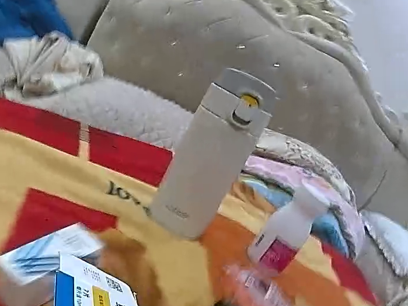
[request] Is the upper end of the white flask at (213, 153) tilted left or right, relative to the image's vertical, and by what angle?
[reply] 27° right.
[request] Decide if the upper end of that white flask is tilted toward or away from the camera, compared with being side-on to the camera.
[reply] Toward.
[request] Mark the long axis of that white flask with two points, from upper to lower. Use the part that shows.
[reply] (252, 75) and (173, 232)
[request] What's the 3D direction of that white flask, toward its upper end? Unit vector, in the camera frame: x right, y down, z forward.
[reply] [0.42, -0.86, -0.29]
